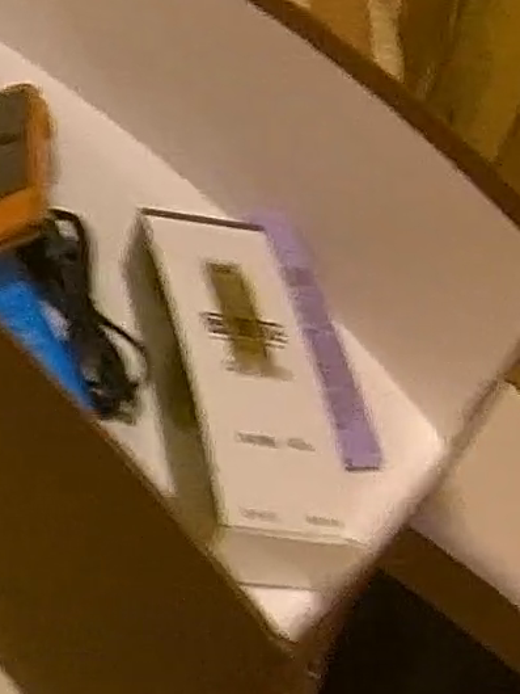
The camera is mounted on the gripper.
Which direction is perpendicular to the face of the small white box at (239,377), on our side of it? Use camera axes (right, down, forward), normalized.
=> (0.41, -0.64, -0.65)
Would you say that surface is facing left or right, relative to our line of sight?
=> Right
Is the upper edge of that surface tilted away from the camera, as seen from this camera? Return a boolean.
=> True
